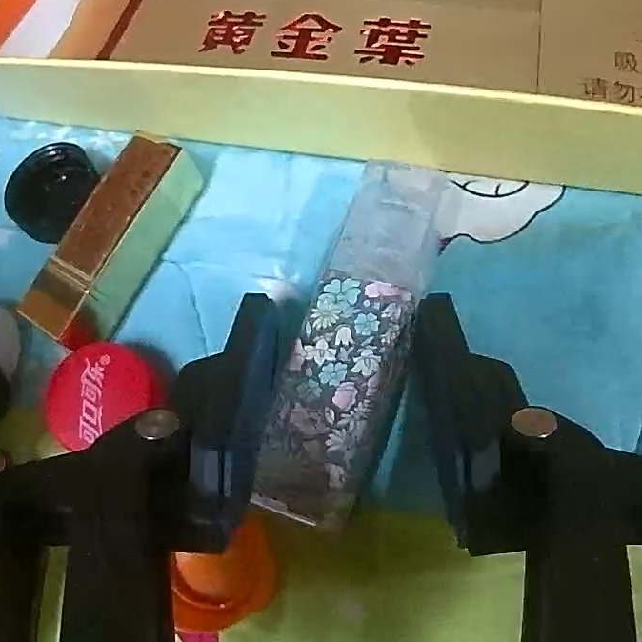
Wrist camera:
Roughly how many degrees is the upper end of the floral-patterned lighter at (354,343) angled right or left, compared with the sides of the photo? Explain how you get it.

Ends: upper (405,162); lower (300,521)
Result: 16° right

